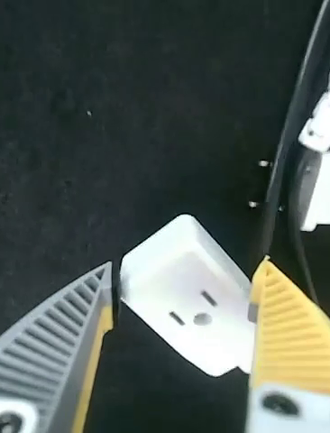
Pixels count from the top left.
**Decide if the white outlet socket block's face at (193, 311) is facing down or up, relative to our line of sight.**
Down.

